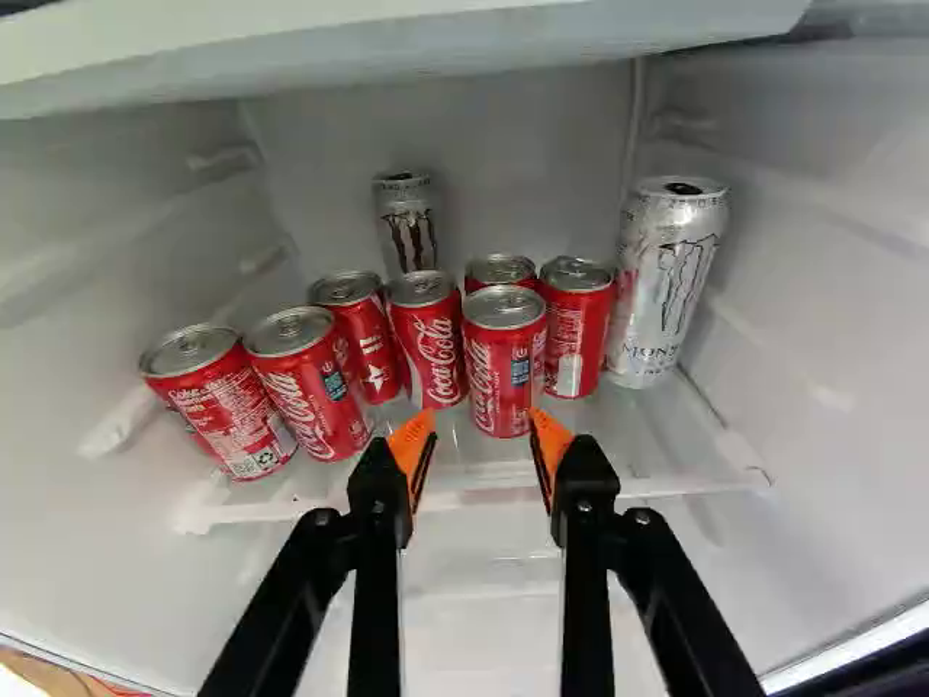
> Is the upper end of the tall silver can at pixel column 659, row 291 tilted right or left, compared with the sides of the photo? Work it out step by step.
Ends: upper column 686, row 176; lower column 635, row 390
Result: Right.
